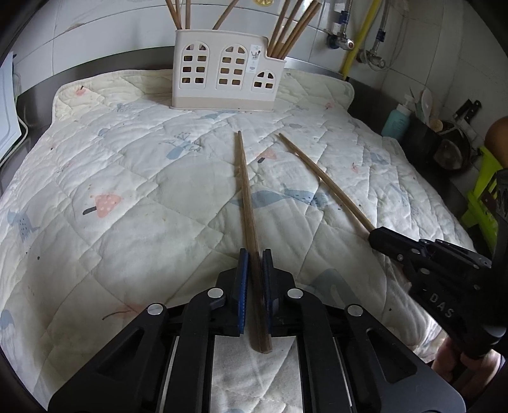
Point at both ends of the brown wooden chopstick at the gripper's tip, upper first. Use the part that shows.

column 239, row 130 and column 265, row 353

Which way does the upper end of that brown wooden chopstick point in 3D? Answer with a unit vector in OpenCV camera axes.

[-0.10, -0.74, 0.66]

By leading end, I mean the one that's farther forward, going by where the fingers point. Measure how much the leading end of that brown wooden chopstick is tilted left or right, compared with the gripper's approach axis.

7 degrees left.

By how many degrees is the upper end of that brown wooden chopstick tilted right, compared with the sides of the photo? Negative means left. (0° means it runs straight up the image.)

-7

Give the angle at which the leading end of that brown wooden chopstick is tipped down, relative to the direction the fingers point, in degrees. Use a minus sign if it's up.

-33

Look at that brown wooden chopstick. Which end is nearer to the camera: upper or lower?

Lower.

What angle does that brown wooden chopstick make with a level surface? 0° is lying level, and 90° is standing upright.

1 degree.

